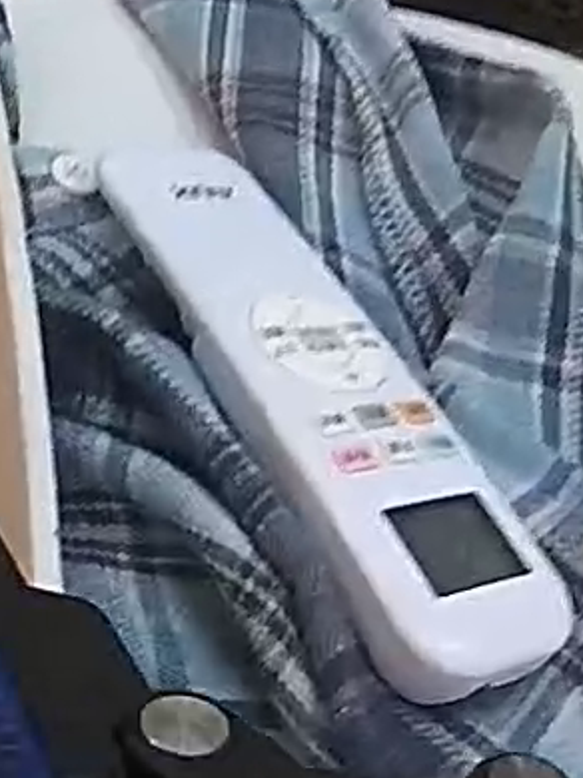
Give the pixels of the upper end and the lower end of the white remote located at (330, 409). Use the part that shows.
(135, 135) and (502, 694)
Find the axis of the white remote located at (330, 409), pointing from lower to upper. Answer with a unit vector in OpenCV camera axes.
[-0.47, -0.67, 0.57]
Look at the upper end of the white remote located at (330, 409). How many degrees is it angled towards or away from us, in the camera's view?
away by 36°
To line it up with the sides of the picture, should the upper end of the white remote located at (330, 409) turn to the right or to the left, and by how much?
turn it right by 33°
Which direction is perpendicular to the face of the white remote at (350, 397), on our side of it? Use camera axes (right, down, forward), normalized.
[0.33, -0.74, -0.59]
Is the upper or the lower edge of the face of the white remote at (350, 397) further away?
upper
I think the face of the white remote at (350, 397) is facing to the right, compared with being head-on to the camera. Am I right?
yes
